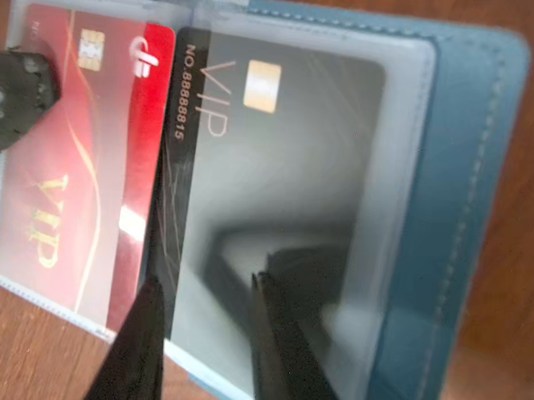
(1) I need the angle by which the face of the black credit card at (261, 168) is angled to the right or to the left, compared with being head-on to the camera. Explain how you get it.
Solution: Normal (right, down, forward): (-0.33, 0.27, -0.91)
Result: left by 20 deg
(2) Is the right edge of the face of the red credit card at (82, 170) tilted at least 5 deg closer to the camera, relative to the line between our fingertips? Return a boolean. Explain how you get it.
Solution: Normal (right, down, forward): (-0.20, 0.28, -0.94)
Line between the fingertips: (0.99, -0.03, 0.15)
Result: true
